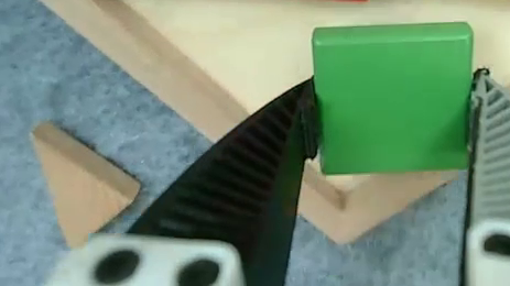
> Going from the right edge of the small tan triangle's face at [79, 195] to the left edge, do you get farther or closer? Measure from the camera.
farther
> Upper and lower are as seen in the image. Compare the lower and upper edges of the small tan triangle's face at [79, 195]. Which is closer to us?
the upper edge
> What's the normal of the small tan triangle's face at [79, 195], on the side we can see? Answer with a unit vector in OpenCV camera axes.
x=-0.18, y=0.64, z=-0.75
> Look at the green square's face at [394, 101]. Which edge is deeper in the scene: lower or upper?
the lower edge
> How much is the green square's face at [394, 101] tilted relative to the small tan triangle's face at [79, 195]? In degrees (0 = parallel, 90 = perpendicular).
4 deg
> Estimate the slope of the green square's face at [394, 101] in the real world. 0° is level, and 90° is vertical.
5 deg
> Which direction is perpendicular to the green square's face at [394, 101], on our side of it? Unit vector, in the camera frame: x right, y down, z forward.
x=-0.22, y=0.59, z=-0.78
